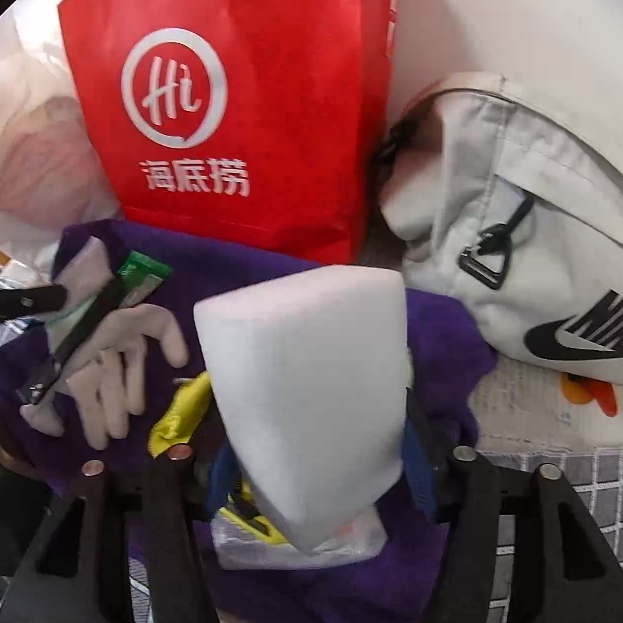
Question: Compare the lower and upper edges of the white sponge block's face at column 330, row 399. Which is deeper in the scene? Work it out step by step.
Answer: Normal (right, down, forward): [0.56, 0.16, -0.81]
Result: lower

